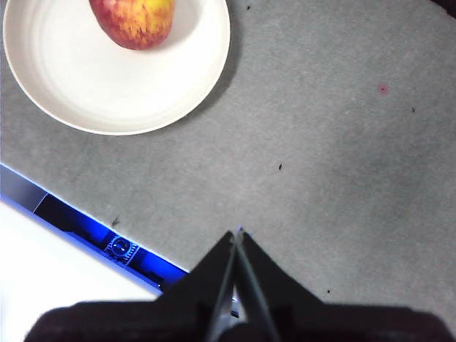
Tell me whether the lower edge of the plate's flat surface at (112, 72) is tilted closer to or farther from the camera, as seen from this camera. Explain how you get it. Normal (right, down, forward): x=0.05, y=-0.13, z=-0.99
Result: Closer
